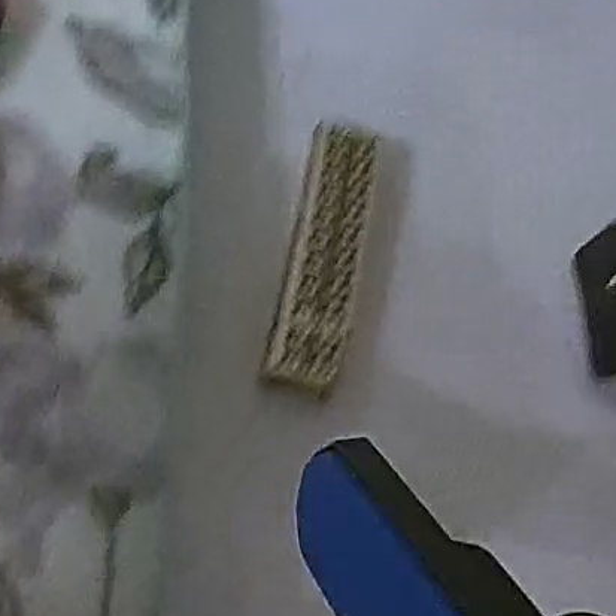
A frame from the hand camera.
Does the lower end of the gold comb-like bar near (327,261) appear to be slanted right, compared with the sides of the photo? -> no
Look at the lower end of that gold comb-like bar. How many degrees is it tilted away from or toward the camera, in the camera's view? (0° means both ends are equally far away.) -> toward the camera by 26 degrees
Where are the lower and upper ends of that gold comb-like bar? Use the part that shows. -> (296,393) and (351,127)
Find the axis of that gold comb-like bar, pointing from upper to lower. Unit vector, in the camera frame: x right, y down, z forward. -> x=-0.20, y=0.90, z=-0.39
